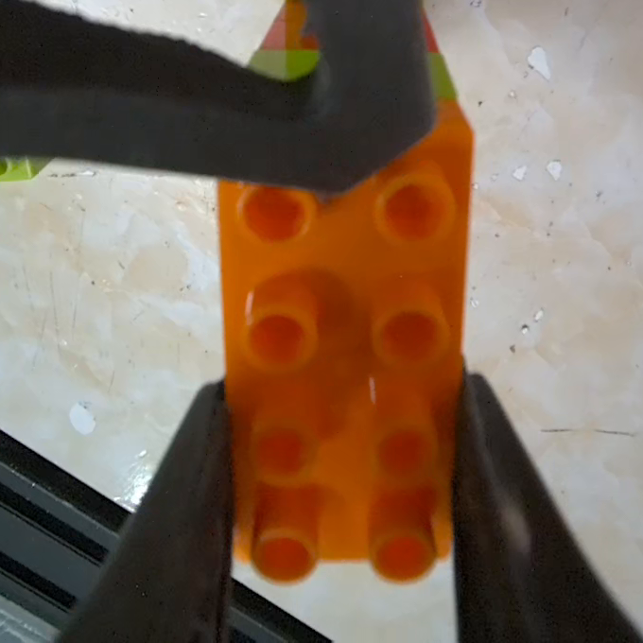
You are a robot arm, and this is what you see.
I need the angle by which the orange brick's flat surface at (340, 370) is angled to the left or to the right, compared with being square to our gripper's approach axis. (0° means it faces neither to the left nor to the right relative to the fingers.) 0 degrees
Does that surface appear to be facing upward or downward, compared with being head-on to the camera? down
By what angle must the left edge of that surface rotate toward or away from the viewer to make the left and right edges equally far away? 0 degrees
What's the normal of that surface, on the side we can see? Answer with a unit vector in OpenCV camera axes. [-0.03, 0.56, -0.83]
